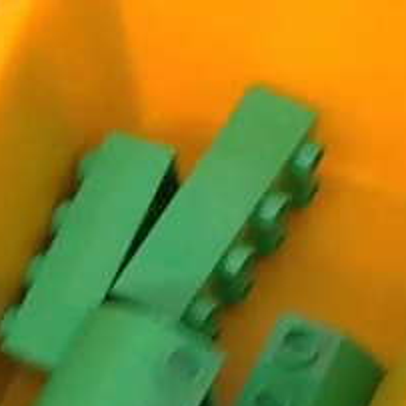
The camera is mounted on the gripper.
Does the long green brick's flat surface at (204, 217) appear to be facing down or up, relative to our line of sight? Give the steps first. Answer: Normal (right, down, forward): (-0.10, -0.50, -0.86)
Result: Up.
